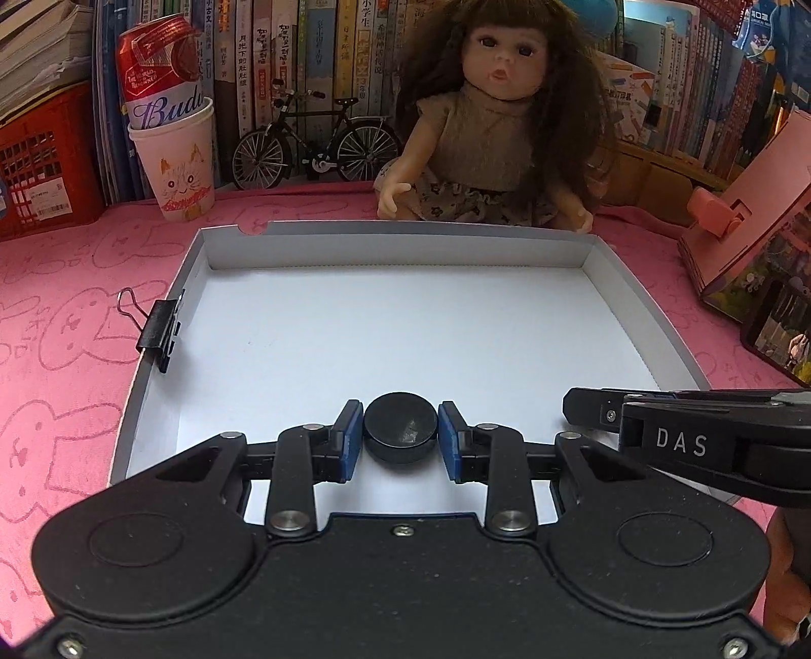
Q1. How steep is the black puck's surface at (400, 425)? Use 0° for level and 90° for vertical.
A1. 6 degrees

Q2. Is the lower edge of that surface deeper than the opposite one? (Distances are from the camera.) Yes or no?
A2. no

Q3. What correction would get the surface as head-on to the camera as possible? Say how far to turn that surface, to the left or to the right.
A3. 0 degrees

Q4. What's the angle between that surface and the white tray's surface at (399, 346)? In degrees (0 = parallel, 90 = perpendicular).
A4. 7 degrees

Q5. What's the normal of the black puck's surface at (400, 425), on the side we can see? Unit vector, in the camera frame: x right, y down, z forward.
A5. (0.02, -0.74, -0.68)

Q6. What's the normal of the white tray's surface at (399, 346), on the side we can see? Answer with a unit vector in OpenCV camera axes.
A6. (0.12, -0.68, -0.72)

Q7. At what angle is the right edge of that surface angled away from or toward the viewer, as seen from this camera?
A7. away from the viewer by 8 degrees

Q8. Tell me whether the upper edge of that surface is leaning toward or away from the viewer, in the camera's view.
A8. away from the viewer

